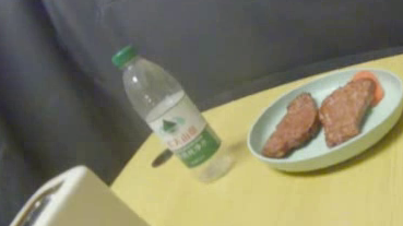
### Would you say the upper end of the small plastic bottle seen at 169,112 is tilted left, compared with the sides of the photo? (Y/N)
Y

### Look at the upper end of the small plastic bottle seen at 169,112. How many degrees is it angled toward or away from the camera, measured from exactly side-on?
3° toward

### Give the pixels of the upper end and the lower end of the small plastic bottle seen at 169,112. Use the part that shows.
121,49 and 221,176

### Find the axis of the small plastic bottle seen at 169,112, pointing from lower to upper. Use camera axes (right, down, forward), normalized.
x=-0.56, y=-0.82, z=-0.11

